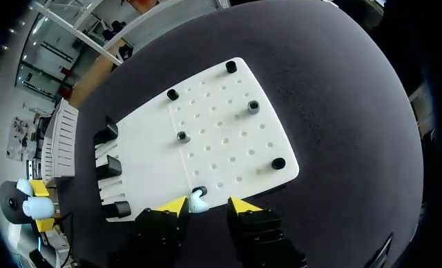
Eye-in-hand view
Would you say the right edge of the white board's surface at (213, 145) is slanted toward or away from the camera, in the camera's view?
Toward the camera.
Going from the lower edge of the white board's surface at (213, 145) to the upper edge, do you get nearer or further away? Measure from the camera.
Further away.
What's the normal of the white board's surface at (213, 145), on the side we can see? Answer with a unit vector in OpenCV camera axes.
(-0.22, -0.26, -0.94)
